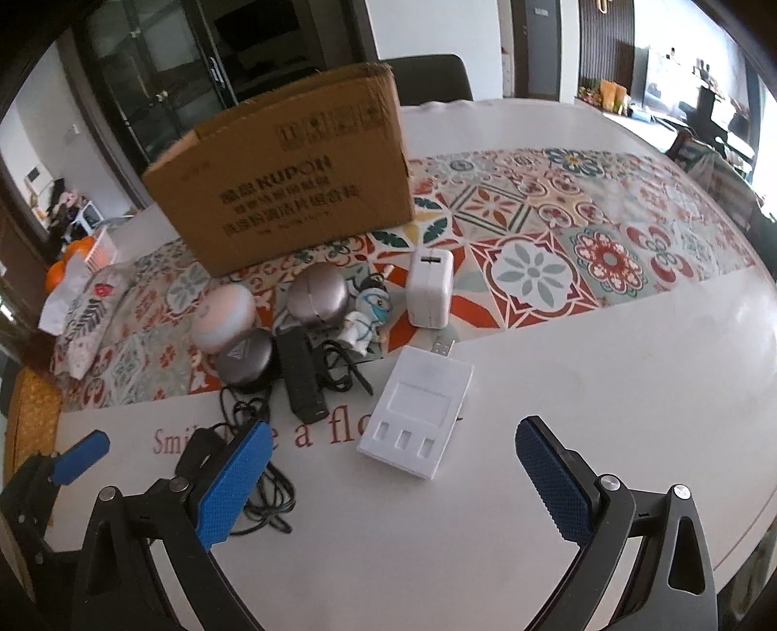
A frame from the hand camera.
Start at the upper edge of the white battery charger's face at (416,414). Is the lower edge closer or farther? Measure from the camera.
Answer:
Closer
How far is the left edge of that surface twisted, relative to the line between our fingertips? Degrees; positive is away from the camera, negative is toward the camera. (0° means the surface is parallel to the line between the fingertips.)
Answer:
8
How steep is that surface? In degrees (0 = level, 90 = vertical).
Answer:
1 deg
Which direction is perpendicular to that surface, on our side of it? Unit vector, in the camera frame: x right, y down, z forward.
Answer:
x=-0.15, y=-0.56, z=-0.81
